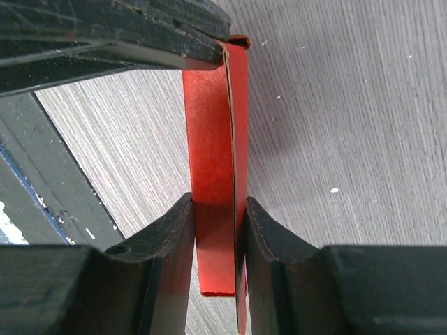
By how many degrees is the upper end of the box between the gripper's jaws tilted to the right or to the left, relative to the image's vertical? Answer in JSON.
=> {"direction": "none", "degrees": 0}
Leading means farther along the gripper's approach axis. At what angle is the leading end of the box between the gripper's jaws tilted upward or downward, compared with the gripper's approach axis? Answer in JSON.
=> {"direction": "up", "degrees": 65}
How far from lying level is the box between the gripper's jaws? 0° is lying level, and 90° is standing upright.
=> 1°
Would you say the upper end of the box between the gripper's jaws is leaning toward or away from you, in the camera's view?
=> Toward
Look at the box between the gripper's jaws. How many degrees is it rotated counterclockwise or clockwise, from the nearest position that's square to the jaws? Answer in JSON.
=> {"direction": "none", "degrees": 0}
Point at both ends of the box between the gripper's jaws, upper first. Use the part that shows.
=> (x=217, y=34) and (x=218, y=296)
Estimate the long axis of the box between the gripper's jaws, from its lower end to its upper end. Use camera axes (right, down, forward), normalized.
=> [0.01, -0.90, -0.43]
